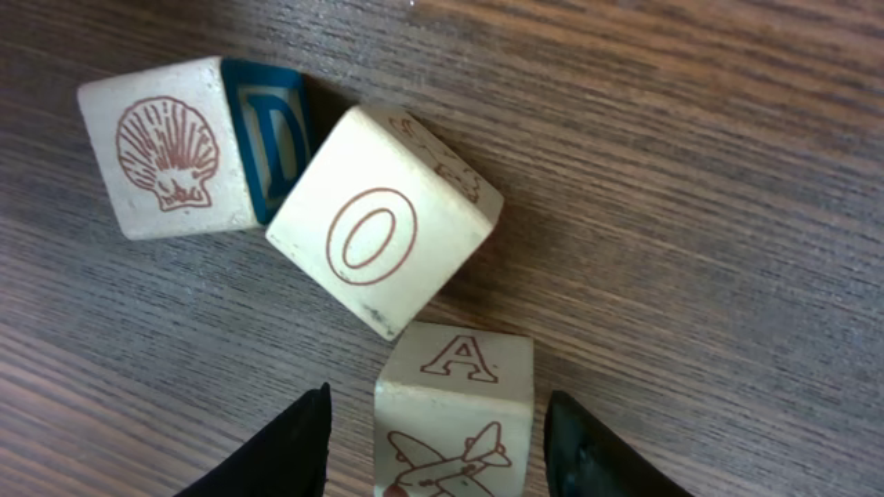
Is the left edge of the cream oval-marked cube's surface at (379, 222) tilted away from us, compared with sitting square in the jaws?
yes
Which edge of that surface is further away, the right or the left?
the left edge
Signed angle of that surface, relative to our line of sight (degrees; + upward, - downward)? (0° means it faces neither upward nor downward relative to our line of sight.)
-13
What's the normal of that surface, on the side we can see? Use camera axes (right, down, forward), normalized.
[-0.19, 0.27, -0.94]
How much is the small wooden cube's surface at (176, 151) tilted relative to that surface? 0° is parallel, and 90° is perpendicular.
1 deg
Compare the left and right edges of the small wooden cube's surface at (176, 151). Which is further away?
the left edge
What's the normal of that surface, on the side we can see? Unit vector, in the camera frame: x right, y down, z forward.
[-0.18, 0.29, -0.94]
